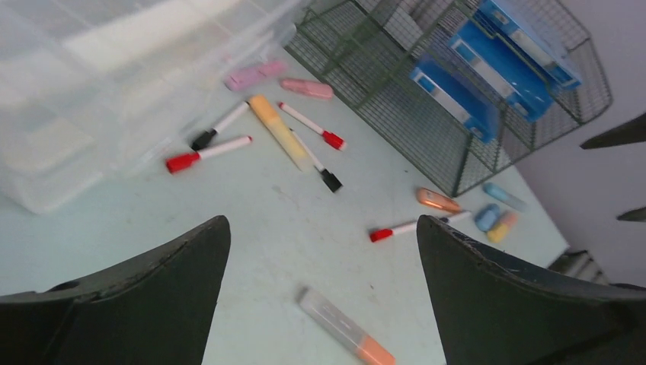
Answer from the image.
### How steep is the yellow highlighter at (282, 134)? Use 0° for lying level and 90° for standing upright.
3°

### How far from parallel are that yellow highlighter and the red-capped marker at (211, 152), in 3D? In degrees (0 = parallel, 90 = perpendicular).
84°

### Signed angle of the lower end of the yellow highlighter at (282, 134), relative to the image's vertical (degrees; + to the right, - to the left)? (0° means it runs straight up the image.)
38

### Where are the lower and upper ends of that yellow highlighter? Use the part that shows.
(310, 170) and (252, 96)

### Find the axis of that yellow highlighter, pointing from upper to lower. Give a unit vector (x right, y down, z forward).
(0.62, 0.78, -0.01)

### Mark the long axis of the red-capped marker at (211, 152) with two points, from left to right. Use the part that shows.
(166, 166) and (252, 138)

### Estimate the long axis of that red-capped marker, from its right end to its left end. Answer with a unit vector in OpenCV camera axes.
(-0.63, 0.35, -0.69)

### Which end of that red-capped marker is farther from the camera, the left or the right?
the right end

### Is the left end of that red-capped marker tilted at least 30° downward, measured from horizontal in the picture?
no

